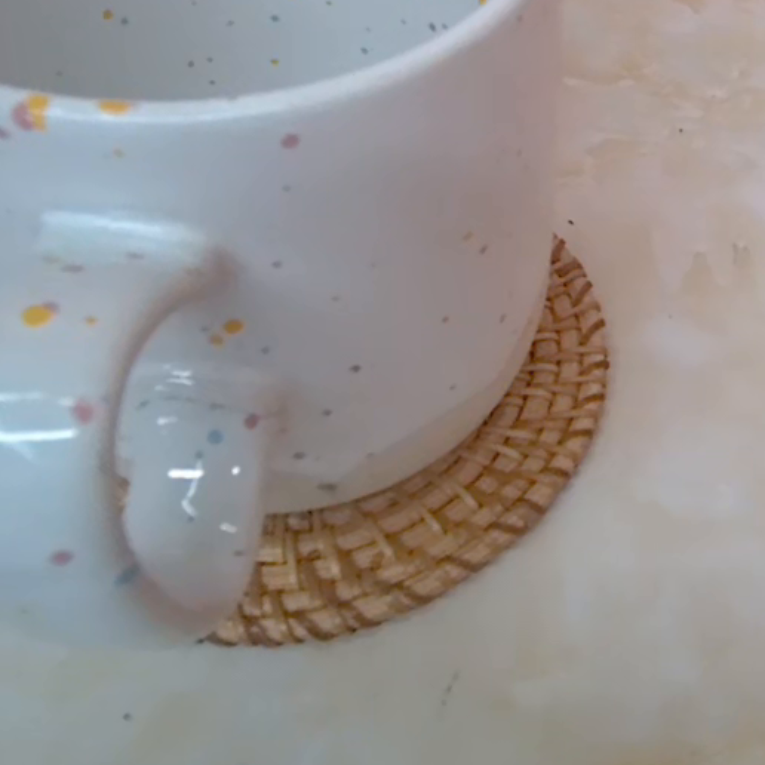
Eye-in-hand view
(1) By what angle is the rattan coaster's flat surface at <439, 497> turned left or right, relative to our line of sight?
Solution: 5° left.
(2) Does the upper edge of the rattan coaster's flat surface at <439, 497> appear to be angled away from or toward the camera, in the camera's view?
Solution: Away.
